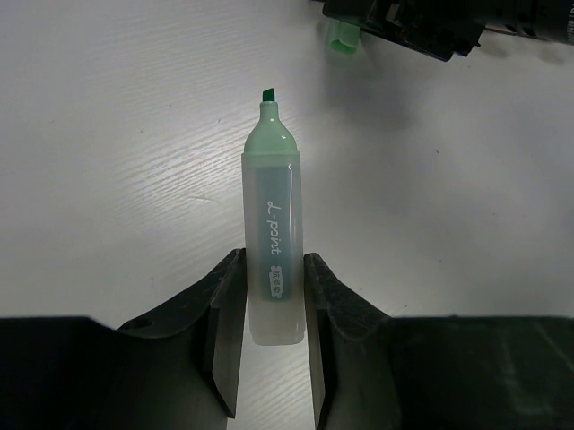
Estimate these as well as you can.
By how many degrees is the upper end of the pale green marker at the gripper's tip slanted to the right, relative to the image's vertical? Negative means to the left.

-2

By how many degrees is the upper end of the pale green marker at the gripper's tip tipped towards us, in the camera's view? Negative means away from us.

1

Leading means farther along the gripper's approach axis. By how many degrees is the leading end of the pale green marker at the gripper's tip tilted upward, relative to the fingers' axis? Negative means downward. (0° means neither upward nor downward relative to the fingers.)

41

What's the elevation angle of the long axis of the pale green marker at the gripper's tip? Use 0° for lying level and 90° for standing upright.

14 degrees.

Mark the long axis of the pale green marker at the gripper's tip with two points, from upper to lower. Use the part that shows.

(267, 89) and (278, 344)

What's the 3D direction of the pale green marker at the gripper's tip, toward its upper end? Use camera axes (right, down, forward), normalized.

(-0.04, -1.00, -0.02)

